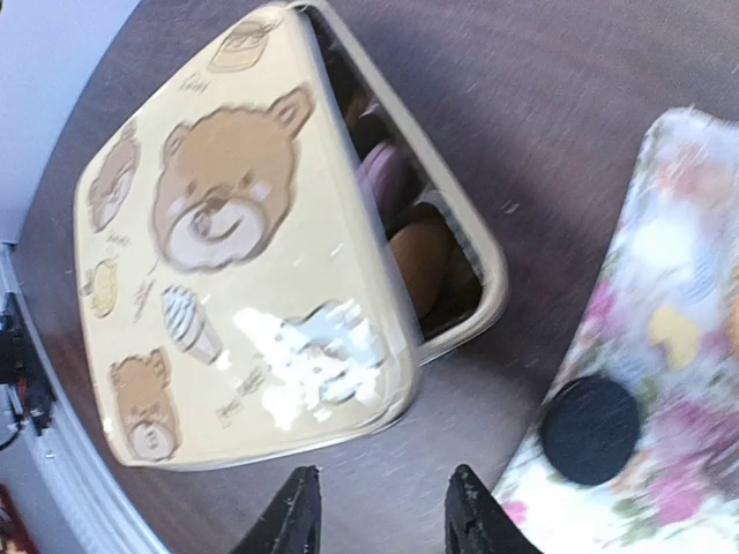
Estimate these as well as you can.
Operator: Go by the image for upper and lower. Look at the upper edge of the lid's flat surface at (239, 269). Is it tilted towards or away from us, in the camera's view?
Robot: Away from us.
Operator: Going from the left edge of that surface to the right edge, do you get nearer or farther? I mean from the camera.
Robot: Nearer.
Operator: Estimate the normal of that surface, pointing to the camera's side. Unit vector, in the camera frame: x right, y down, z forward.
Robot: [-0.39, -0.10, -0.92]
